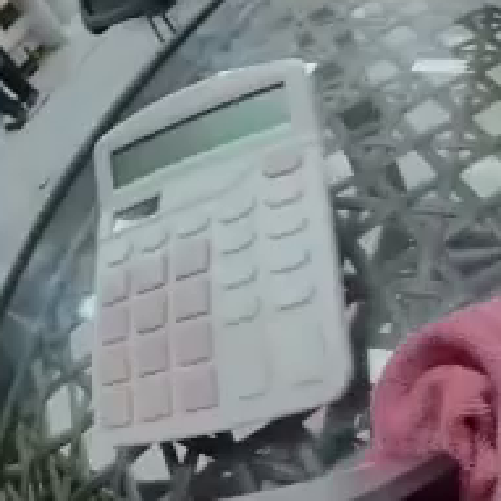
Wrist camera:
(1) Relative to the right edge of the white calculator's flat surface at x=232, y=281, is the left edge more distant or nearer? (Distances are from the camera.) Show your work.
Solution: Normal (right, down, forward): x=-0.54, y=-0.31, z=-0.78
Result: More distant.
